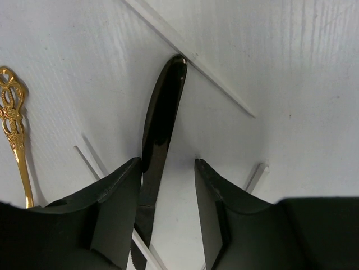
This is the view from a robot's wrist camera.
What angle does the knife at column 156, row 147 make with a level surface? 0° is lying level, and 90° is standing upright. 0 degrees.
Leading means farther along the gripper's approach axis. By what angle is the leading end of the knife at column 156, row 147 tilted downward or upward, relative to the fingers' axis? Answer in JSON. {"direction": "up", "degrees": 72}
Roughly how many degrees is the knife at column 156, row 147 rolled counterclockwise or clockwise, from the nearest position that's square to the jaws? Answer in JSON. {"direction": "CW", "degrees": 11}
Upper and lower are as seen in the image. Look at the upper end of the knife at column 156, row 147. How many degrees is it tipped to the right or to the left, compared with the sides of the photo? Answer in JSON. {"direction": "right", "degrees": 10}
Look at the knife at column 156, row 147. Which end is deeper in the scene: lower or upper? The lower end.
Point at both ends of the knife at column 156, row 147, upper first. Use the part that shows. column 172, row 53 and column 140, row 245
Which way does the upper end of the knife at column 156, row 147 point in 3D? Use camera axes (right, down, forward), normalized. (0.19, -0.84, -0.51)
